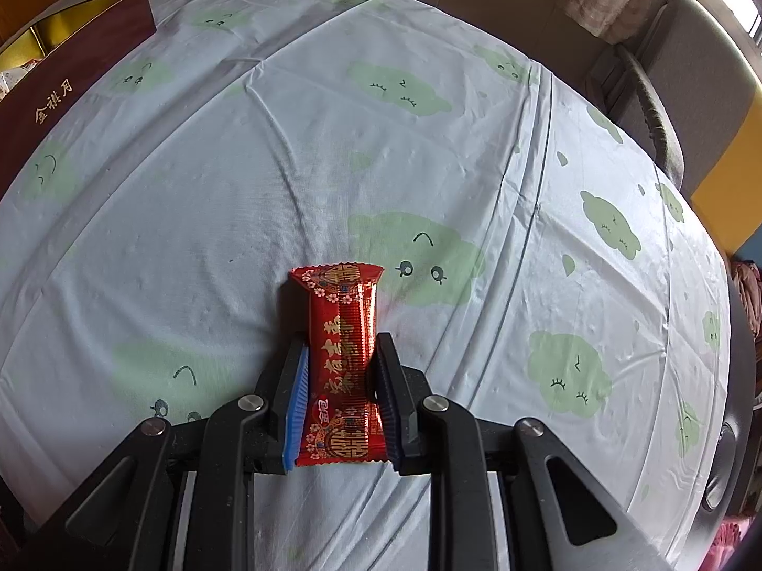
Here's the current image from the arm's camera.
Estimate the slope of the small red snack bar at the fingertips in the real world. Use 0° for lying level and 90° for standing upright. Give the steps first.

Ends: lower [341, 466]; upper [342, 263]
Axis, upper to lower (right, down, forward): [0.03, 0.97, -0.22]
Up: [0.23, -0.31, -0.92]
Result: 5 degrees

